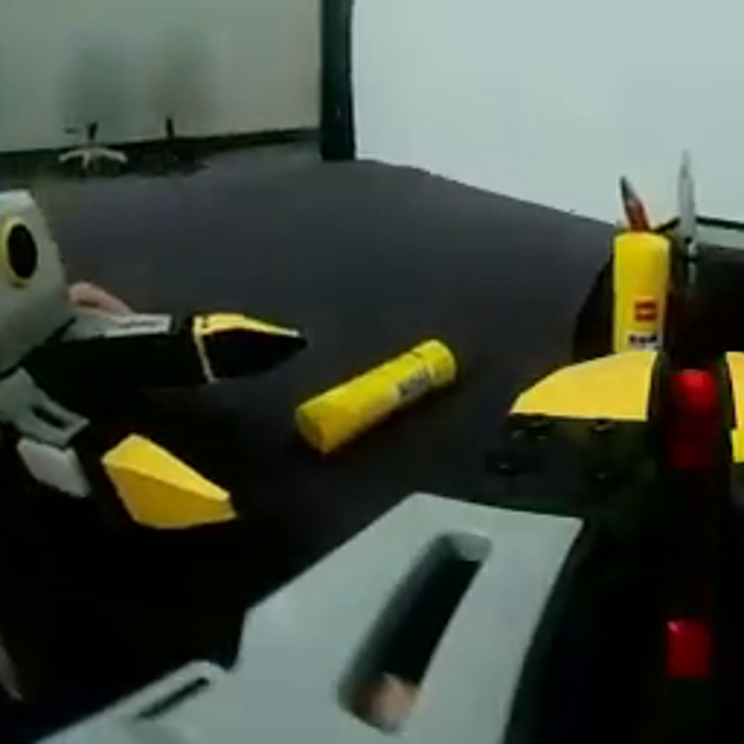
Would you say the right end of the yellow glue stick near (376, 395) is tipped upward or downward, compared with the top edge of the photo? upward
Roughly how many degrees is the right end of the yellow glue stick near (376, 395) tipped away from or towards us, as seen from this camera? away from us by 29 degrees
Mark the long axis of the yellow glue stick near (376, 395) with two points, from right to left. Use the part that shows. (451, 353) and (301, 434)
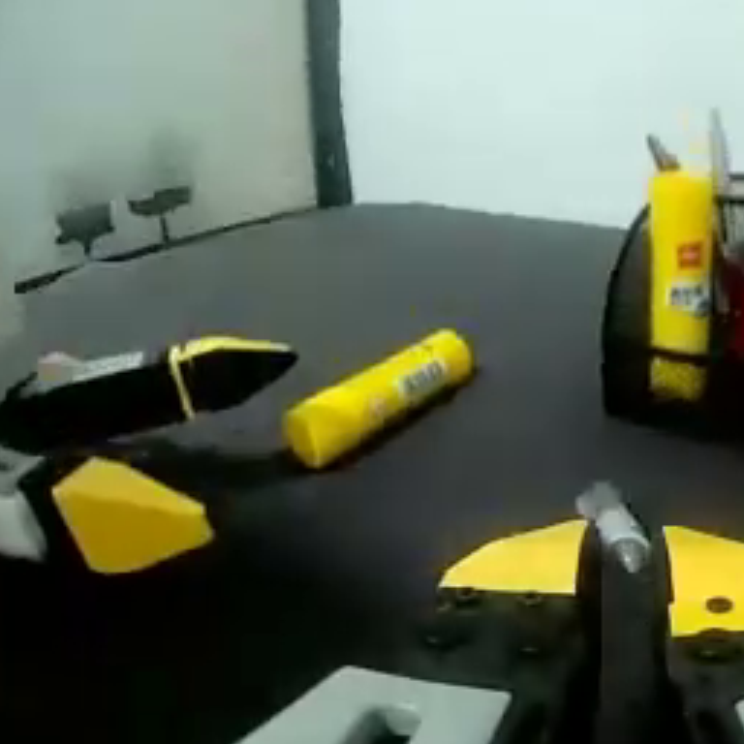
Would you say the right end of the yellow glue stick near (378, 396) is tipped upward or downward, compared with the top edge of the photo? upward
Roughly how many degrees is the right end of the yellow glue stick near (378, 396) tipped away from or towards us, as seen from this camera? away from us by 32 degrees
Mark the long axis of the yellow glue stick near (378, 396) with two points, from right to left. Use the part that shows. (467, 345) and (289, 446)
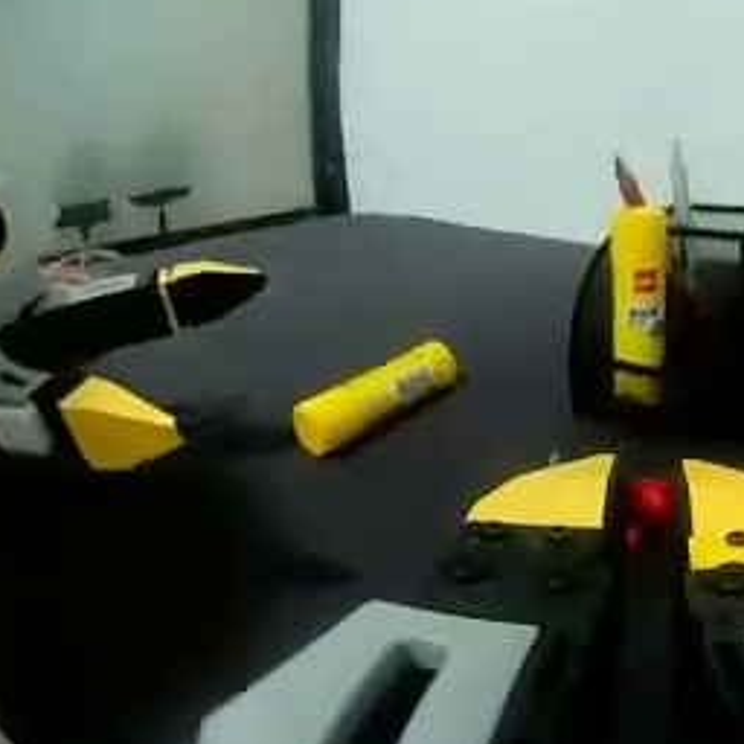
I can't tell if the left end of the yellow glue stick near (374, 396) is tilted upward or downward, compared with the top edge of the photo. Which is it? downward
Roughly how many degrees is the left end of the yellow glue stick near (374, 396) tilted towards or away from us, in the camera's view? towards us by 33 degrees
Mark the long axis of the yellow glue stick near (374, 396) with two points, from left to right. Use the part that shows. (296, 436) and (453, 355)
